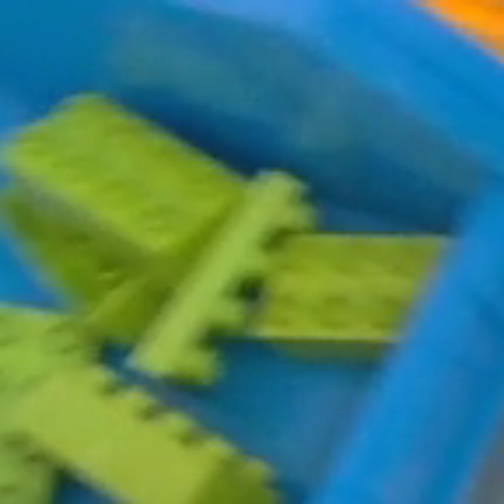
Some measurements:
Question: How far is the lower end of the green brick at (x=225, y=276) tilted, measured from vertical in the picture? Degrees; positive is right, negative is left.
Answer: -33

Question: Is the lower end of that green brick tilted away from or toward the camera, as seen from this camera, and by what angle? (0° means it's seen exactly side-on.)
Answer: 5° toward

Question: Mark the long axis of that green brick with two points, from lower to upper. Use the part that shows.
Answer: (x=157, y=380) and (x=290, y=177)

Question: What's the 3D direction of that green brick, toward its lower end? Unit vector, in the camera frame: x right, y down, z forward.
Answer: (-0.50, 0.86, -0.10)

